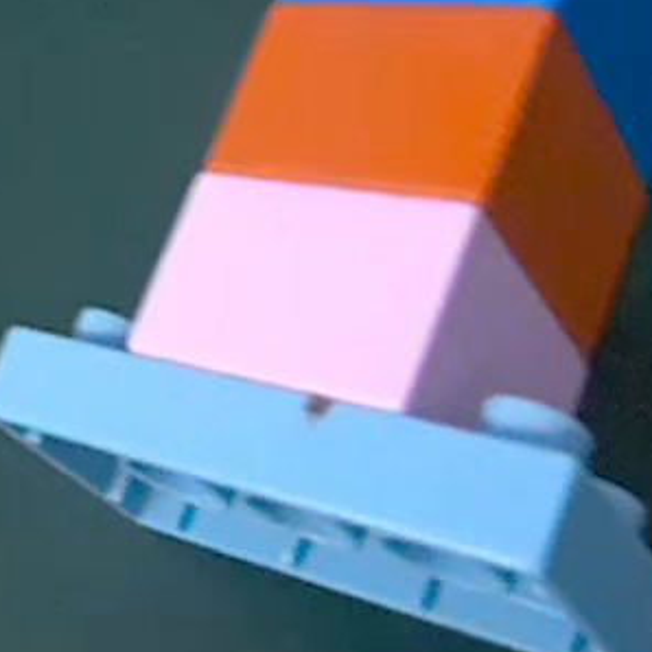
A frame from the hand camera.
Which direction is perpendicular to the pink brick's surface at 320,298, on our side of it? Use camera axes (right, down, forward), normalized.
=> (-0.42, -0.46, -0.78)
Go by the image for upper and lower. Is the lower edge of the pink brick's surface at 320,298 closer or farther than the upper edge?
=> Closer
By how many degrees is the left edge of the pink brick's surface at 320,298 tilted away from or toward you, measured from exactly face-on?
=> 29 degrees away from me
